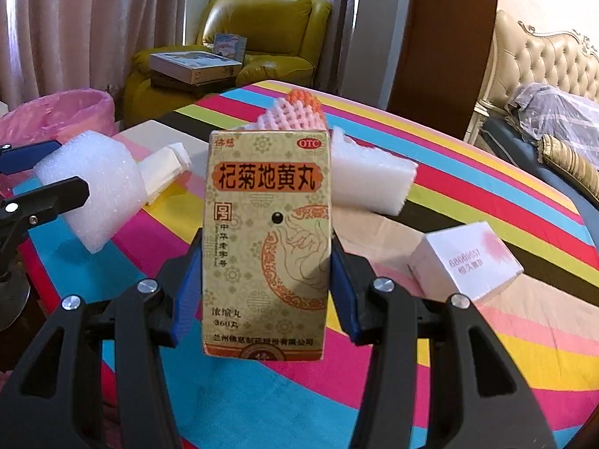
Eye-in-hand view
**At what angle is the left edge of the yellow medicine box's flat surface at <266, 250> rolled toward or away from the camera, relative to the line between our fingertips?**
4° away

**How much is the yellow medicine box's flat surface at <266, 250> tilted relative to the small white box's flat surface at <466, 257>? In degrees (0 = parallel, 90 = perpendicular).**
44°

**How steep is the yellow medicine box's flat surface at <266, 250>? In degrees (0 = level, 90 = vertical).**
45°

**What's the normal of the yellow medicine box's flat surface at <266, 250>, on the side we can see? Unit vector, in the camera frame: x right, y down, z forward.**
[0.05, -0.01, -1.00]

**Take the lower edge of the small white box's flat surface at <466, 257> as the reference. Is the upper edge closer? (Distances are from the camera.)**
no

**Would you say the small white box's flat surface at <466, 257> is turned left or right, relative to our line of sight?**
right

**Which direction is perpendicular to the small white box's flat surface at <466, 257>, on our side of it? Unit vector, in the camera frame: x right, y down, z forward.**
[0.15, -0.69, -0.71]

